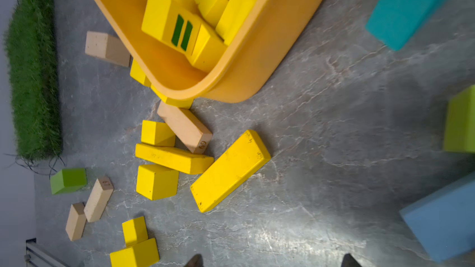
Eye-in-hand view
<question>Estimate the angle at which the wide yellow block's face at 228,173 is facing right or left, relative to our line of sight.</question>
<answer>left by 39°</answer>
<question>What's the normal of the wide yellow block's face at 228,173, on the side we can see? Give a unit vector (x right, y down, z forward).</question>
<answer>(-0.58, -0.07, -0.81)</answer>
